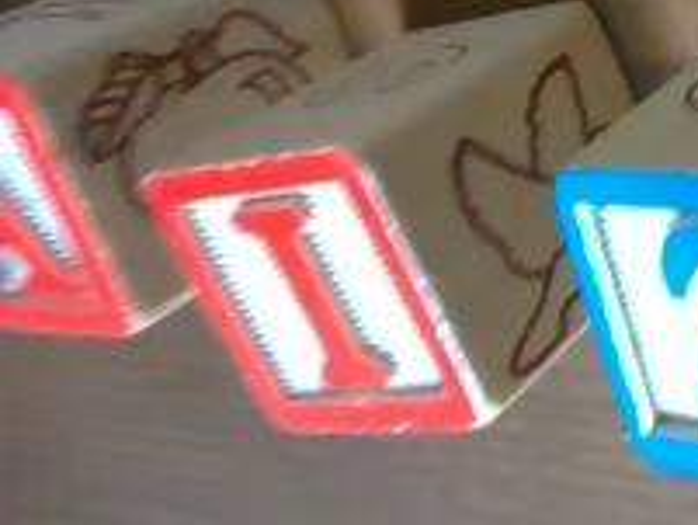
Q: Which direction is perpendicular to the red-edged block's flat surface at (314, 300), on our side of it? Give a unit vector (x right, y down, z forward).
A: (-0.69, 0.53, -0.49)
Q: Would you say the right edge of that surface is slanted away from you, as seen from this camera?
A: no
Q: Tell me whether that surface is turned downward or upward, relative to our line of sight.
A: downward
